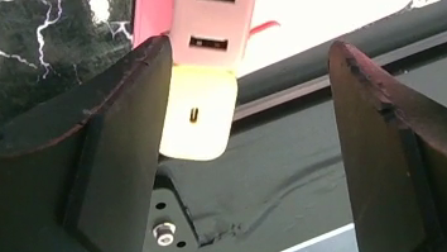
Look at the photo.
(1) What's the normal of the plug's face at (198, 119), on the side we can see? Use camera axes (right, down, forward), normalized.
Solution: [0.04, 0.65, -0.76]
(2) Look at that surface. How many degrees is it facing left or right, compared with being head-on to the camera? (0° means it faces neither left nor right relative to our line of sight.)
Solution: 0°
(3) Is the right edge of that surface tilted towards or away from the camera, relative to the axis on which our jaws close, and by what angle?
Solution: 6° away
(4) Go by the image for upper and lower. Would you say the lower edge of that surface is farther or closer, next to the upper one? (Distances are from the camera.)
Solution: farther
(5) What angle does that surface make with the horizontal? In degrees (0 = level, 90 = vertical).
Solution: 9°
